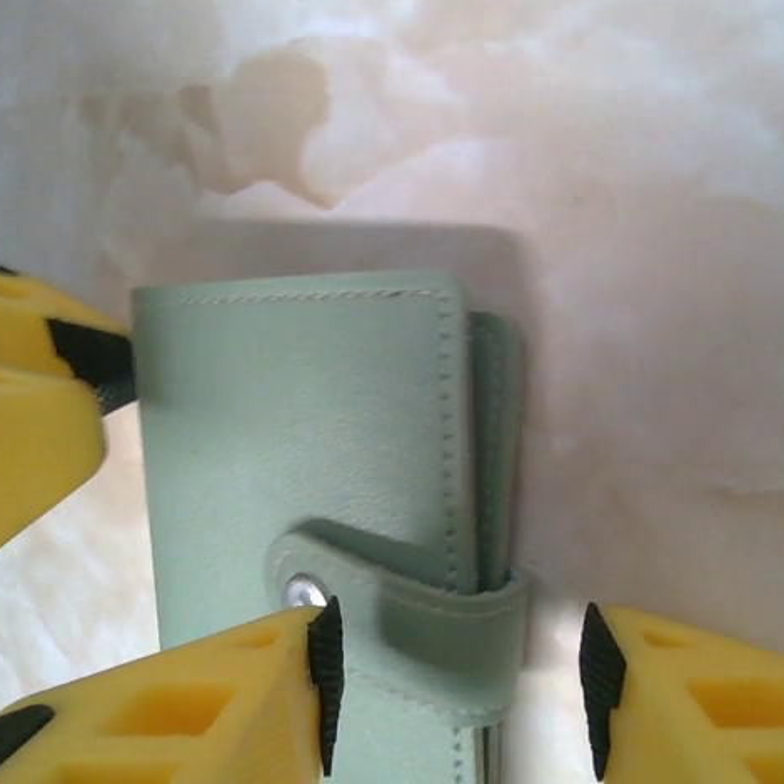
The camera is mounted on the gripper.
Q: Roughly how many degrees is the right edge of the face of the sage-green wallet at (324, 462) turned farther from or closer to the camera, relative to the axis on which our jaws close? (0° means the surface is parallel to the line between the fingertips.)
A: Closer to the camera by 26°.
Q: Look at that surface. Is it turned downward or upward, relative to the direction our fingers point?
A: Upward.
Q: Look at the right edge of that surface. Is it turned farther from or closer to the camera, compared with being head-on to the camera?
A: Closer to the camera.
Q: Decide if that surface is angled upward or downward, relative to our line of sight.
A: Downward.
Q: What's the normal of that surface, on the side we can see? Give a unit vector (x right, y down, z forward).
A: x=-0.52, y=0.14, z=-0.84
